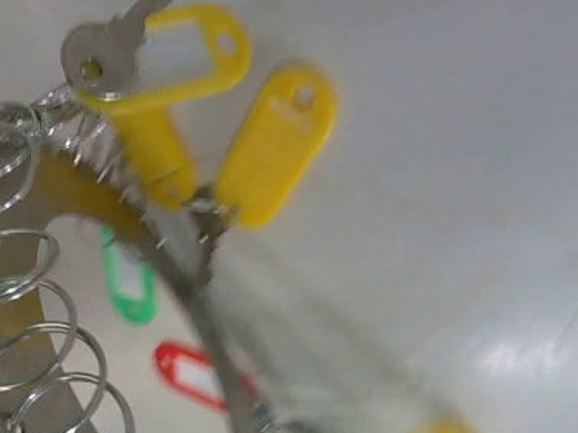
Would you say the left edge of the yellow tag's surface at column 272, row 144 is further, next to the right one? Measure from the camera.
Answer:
yes
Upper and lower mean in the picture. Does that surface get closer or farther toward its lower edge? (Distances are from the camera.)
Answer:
farther
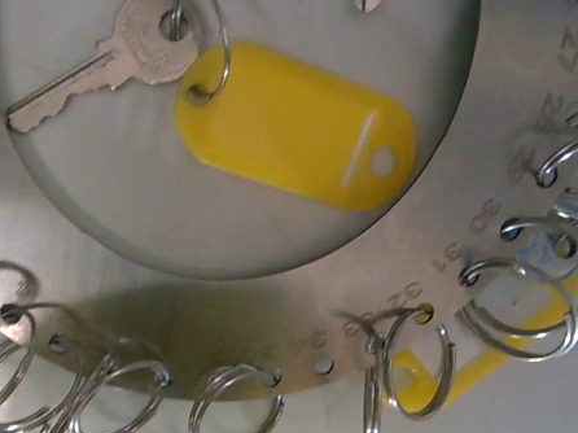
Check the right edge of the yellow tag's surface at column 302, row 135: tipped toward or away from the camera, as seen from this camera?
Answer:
away
